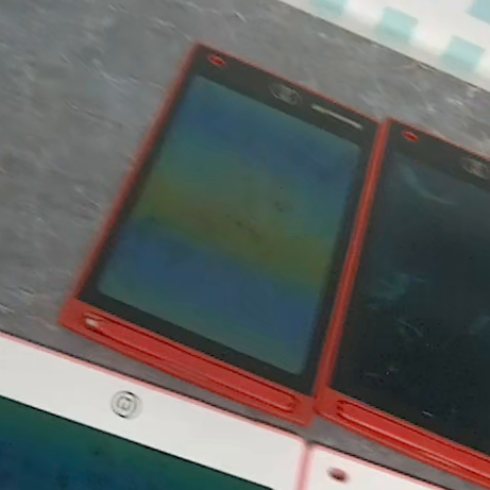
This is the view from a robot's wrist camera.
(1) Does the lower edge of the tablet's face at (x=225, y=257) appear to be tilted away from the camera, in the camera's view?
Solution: no
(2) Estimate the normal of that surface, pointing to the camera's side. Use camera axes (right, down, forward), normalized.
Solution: [0.25, -0.62, -0.74]
